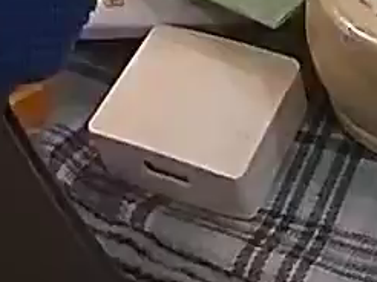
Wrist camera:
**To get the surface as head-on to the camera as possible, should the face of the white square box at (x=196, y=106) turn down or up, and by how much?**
turn it 42 deg down

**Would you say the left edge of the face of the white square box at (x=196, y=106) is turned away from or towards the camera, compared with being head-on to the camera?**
away

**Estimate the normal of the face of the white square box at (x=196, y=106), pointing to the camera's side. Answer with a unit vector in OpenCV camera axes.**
[-0.17, -0.63, -0.76]

